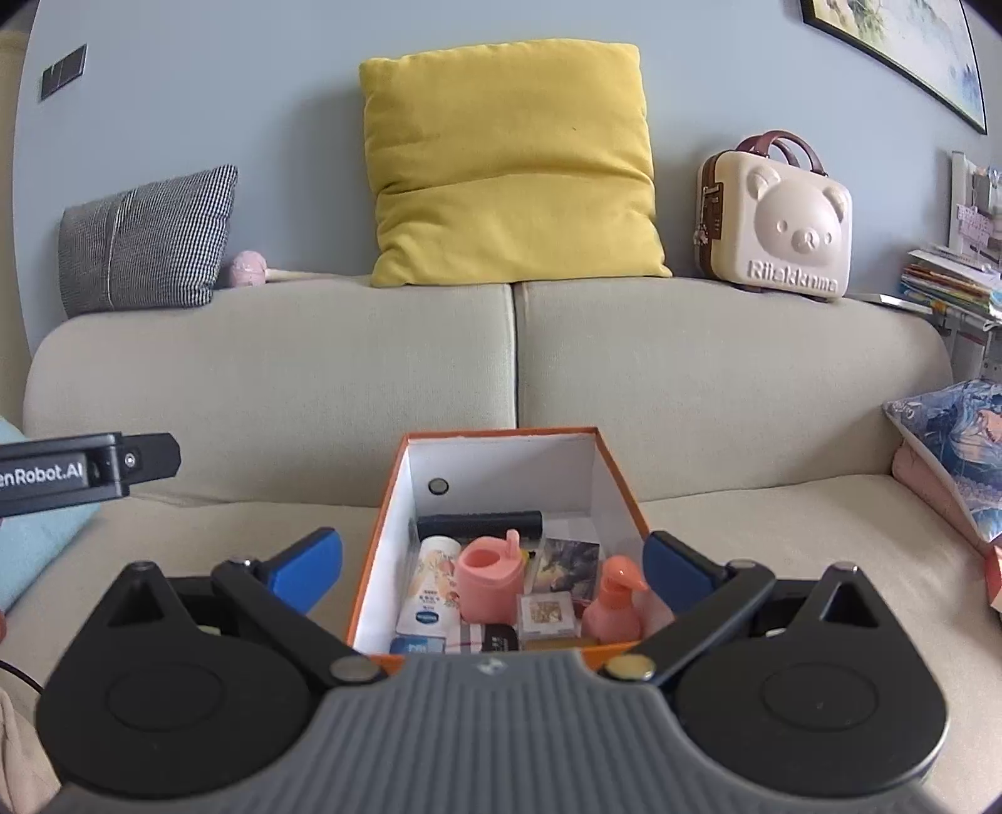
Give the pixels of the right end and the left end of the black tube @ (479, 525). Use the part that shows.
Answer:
(542, 522) and (416, 526)
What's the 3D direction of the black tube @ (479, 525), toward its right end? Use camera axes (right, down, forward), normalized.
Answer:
(1.00, -0.06, -0.07)
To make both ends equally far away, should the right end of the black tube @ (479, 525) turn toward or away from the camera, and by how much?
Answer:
turn it 8 degrees away from the camera
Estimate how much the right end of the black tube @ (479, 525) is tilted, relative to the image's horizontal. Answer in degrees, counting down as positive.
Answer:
-2
